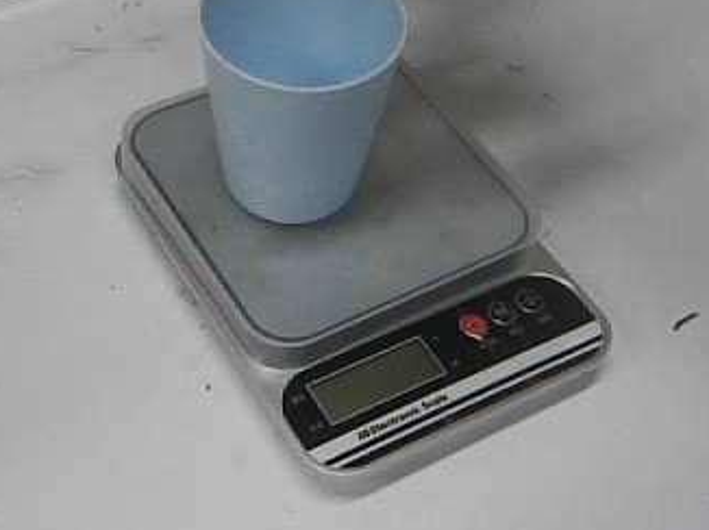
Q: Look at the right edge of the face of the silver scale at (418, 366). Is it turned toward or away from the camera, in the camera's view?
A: away
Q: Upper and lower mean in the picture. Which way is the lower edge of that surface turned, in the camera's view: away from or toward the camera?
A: toward
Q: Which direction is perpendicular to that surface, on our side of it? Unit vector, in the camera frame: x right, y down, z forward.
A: [0.16, -0.55, -0.82]
